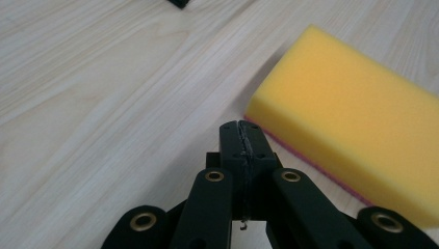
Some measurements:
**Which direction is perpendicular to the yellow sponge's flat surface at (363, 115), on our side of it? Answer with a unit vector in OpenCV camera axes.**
x=0.10, y=-0.39, z=-0.91

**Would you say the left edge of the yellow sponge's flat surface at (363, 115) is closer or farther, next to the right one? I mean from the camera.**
closer

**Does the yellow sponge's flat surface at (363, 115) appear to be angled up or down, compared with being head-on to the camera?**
up

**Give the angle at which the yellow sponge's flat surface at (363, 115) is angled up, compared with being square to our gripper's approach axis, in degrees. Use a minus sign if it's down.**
41

